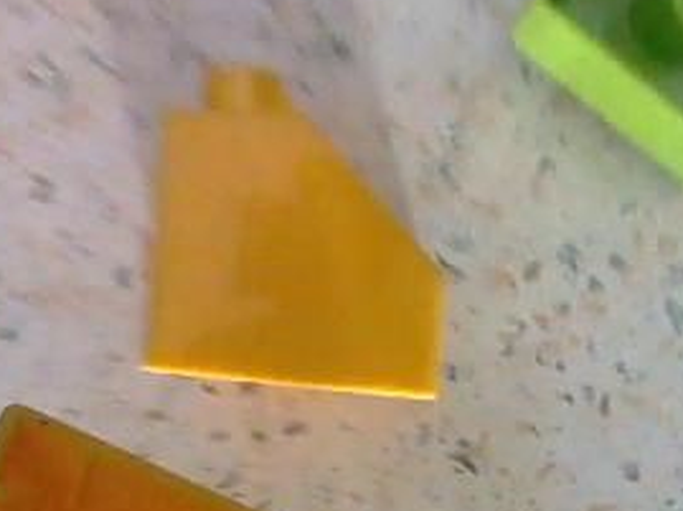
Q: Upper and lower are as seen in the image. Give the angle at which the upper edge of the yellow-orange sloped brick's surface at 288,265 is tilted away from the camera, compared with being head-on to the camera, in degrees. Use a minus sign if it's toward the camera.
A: 1
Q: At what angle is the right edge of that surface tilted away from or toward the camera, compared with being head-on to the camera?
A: Toward by 4 degrees.
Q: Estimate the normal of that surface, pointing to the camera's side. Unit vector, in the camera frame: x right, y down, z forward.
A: (-0.02, -0.02, -1.00)
